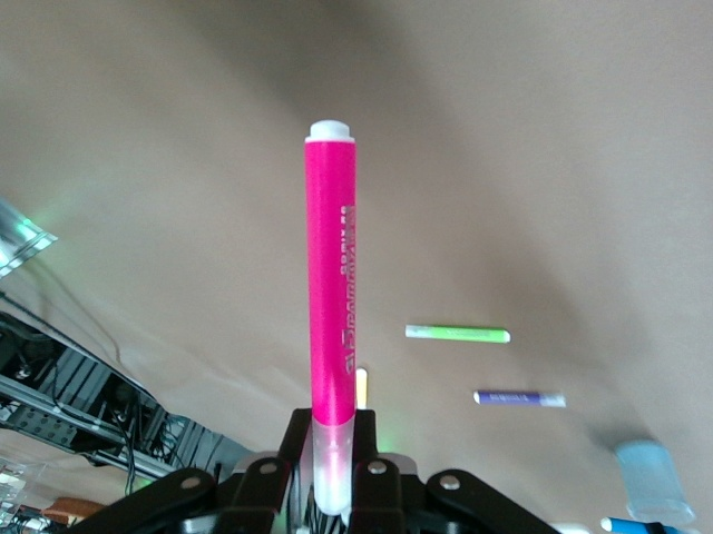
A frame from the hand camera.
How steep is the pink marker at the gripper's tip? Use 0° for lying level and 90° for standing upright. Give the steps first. Ends: upper column 332, row 120; lower column 334, row 514
Axis, lower to upper (right, down, forward): [0.01, -0.96, -0.27]
Up: [-0.14, 0.73, -0.67]
Result: 32 degrees
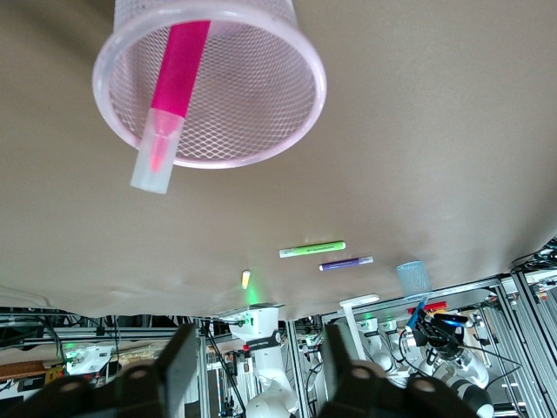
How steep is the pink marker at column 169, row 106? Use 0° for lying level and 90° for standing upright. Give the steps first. Ends: upper column 192, row 13; lower column 148, row 191
Axis, lower to upper (right, down, forward): [0.23, -0.97, 0.02]
Up: [0.16, 0.90, -0.40]
Result: 59 degrees
